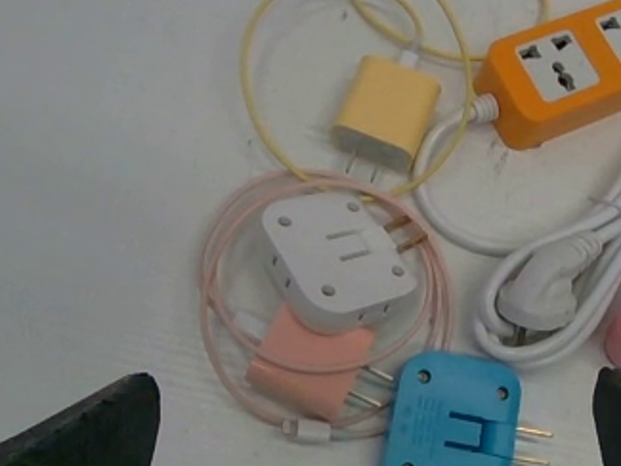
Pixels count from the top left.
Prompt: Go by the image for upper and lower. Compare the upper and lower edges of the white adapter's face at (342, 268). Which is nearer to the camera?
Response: Lower

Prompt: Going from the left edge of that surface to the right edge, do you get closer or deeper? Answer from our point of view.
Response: Deeper

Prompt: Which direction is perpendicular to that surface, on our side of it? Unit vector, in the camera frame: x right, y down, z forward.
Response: (0.21, -0.65, -0.73)

